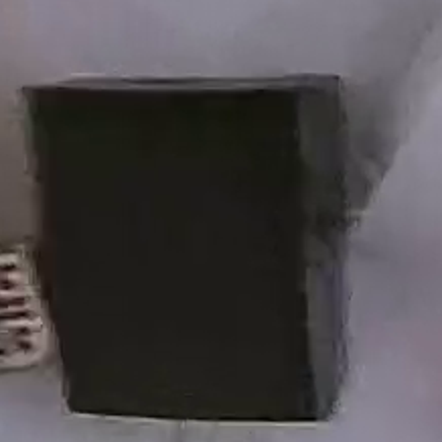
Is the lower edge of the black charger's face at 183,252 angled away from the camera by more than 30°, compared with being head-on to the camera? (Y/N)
N

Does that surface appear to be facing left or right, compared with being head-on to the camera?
Left

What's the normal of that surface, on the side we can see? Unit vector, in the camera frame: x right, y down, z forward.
(-0.21, 0.24, -0.95)

